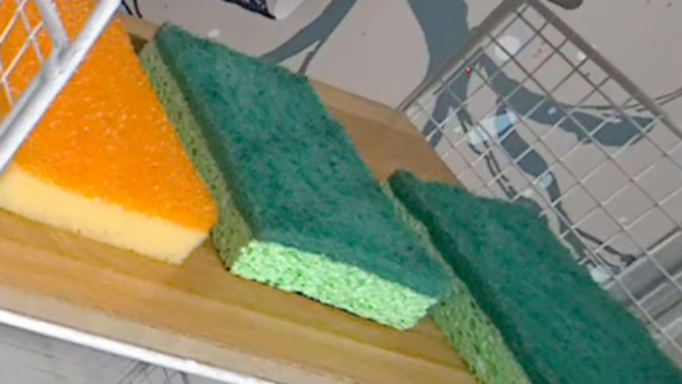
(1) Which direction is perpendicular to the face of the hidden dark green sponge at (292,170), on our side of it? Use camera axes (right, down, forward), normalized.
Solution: (0.59, -0.72, -0.38)
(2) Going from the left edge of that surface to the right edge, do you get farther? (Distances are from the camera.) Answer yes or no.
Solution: yes
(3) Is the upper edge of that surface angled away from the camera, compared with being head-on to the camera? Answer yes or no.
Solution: yes
